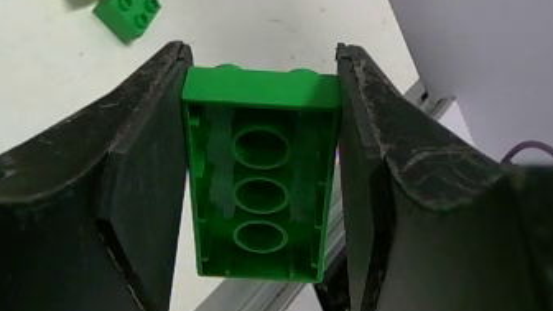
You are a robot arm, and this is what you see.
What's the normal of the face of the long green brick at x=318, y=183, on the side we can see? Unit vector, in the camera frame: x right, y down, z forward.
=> x=-0.05, y=0.70, z=-0.72
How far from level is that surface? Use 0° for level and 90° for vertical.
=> 73°.
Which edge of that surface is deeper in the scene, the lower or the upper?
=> Lower.
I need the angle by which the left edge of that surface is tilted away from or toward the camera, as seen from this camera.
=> 0°.
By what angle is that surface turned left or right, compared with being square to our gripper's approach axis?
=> 1° left.
